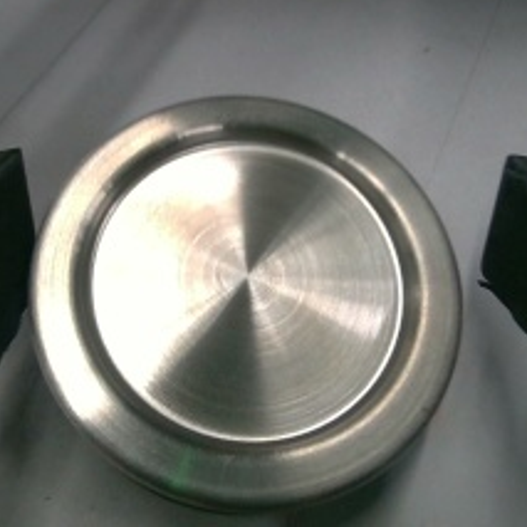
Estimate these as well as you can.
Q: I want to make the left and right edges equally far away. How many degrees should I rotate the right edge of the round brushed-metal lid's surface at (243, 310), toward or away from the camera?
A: turn it toward the camera by 4 deg
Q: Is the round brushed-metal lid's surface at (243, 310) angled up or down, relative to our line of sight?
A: up
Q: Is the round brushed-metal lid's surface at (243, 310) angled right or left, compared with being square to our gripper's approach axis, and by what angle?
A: right by 3 deg
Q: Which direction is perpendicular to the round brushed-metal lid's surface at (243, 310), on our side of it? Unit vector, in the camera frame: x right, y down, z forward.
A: x=0.11, y=-0.35, z=-0.93
